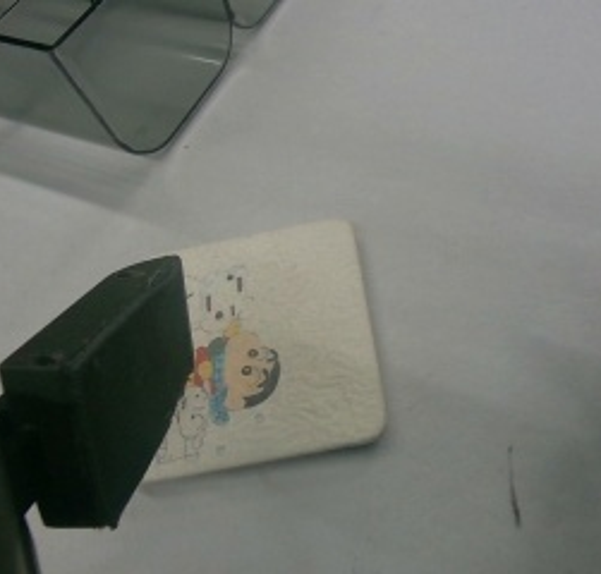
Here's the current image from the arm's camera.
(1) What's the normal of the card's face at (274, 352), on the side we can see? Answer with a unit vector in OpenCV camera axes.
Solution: x=-0.23, y=-0.47, z=-0.85
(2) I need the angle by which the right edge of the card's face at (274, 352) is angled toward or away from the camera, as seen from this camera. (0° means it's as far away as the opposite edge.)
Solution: 17° toward
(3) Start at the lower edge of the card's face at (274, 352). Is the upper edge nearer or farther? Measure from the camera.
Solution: farther
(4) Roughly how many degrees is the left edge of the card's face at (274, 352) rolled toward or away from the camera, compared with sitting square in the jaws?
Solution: 8° away
